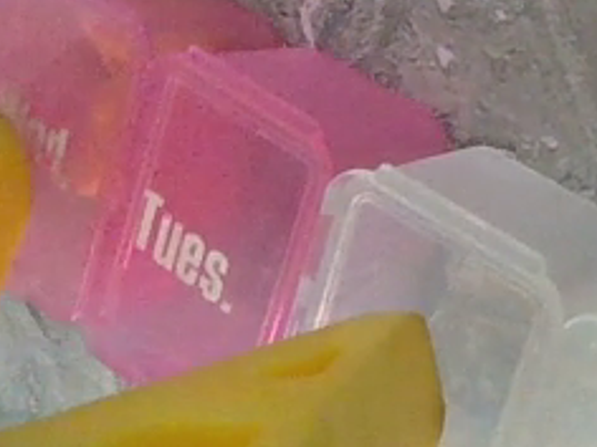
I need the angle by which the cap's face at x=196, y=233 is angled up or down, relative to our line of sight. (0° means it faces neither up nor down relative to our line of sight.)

Down by 12°.

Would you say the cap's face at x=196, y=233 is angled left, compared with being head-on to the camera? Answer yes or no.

Yes.

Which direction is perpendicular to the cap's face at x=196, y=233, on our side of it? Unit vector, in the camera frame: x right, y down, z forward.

(-0.67, 0.14, -0.73)

